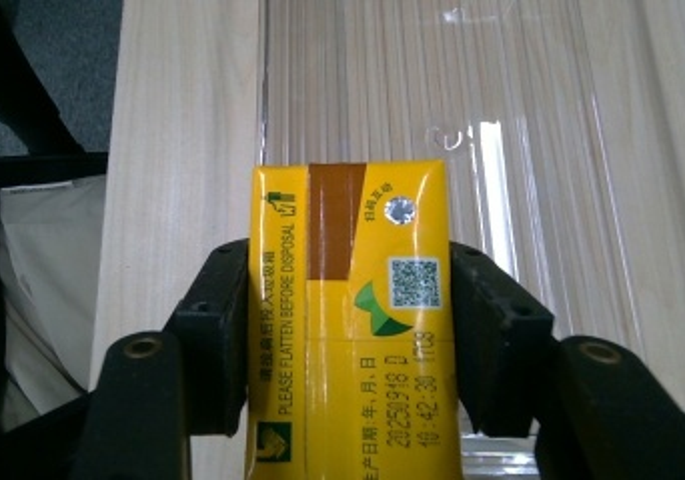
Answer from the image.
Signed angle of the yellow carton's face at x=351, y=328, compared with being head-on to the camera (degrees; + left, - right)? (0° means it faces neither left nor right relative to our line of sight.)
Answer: -3
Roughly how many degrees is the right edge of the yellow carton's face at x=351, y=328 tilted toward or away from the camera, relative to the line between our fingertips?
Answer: 4° toward.
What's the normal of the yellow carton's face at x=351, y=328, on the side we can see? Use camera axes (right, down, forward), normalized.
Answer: [0.04, -0.25, -0.97]
